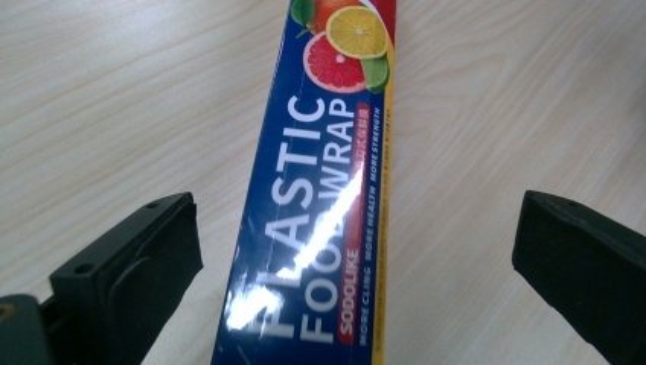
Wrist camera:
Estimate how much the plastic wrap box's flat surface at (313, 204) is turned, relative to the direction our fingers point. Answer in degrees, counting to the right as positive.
8
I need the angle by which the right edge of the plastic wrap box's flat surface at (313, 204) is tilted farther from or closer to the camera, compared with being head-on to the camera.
4 deg farther from the camera.
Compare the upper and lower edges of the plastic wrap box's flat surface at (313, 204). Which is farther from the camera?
The upper edge.
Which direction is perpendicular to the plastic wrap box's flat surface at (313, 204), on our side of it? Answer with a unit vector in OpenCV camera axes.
x=0.10, y=-0.39, z=-0.91
